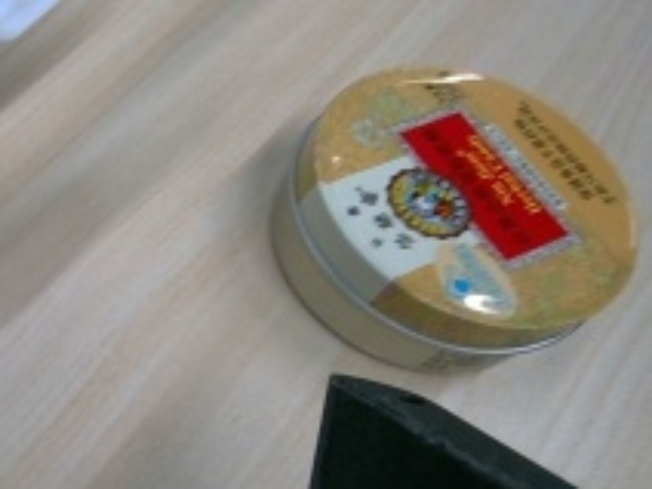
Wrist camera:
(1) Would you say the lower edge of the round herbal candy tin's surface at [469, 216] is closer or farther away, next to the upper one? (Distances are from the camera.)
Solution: closer
